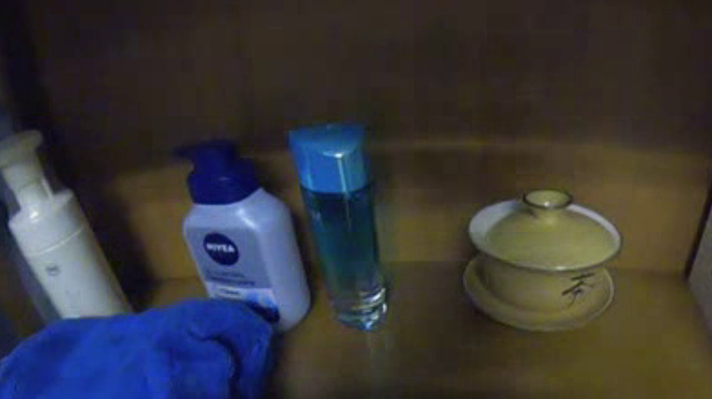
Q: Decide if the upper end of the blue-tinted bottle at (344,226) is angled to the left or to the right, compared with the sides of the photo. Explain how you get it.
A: Ends: upper (326,124); lower (364,329)
Result: to the left
